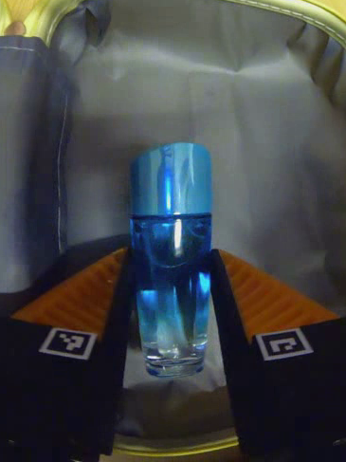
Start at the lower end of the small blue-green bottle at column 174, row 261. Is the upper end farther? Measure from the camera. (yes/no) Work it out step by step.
Ends: upper column 170, row 142; lower column 177, row 377
Axis, lower to upper (right, down, forward): [-0.03, -0.97, -0.22]
Result: No
